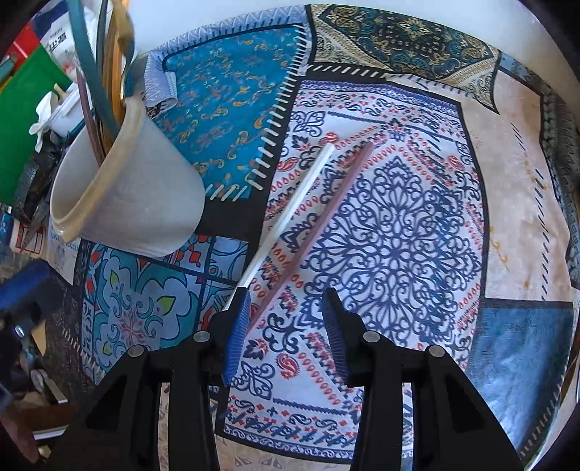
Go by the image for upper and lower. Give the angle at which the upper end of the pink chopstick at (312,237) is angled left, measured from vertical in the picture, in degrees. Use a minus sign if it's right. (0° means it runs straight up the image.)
-34

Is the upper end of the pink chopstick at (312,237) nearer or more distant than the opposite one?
More distant.

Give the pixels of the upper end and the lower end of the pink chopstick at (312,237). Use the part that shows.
(373,142) and (247,330)

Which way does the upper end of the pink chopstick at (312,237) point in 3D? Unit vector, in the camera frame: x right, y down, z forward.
(0.56, -0.82, 0.13)

